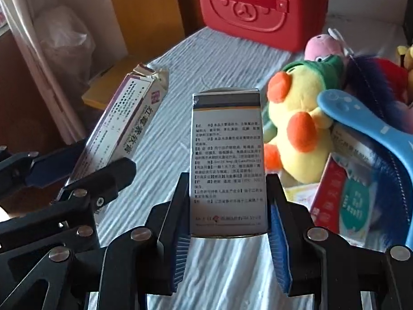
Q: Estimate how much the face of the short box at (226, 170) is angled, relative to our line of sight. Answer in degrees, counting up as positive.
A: 8
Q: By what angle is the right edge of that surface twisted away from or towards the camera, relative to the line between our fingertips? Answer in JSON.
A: {"direction": "towards", "degrees": 2}
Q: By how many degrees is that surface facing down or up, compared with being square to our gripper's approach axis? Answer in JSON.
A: {"direction": "up", "degrees": 35}
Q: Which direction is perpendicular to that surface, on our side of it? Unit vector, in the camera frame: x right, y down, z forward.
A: x=-0.11, y=-0.19, z=-0.98
